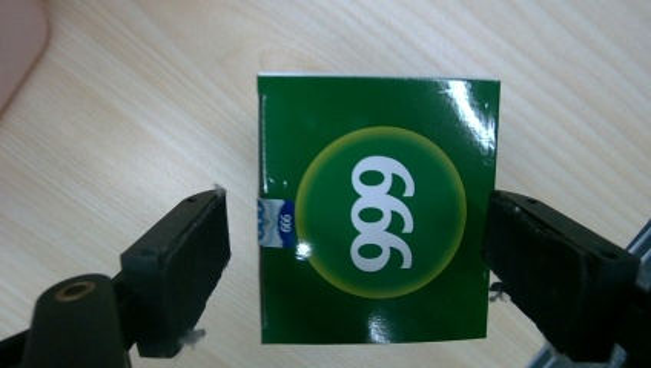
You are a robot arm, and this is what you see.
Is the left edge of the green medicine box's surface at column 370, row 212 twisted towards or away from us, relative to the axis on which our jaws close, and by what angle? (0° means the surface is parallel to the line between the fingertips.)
2 degrees towards us
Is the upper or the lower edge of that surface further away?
The lower edge
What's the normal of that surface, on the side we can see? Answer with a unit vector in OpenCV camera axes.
[0.03, 0.10, -0.99]
